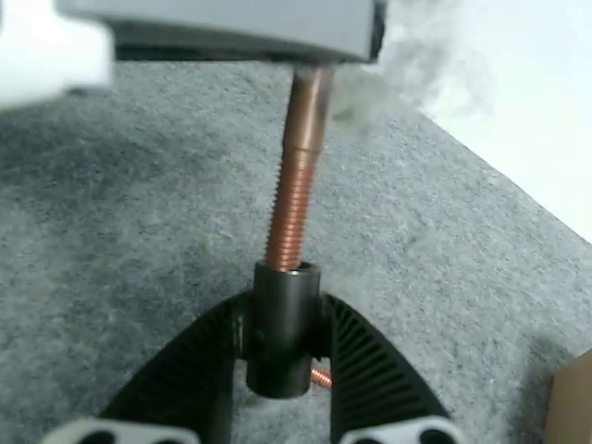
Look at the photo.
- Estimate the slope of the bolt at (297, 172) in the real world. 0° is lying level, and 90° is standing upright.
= 52°
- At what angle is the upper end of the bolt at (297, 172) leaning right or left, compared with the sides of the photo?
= 9° right
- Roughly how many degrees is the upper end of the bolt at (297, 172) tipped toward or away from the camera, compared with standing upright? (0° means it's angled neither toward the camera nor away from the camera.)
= 35° away from the camera
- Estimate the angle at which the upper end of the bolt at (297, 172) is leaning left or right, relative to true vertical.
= 20° left
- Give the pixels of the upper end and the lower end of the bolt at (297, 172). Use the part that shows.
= (315, 65) and (281, 272)
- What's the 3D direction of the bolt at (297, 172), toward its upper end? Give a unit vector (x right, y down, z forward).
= (0.16, -0.97, -0.16)
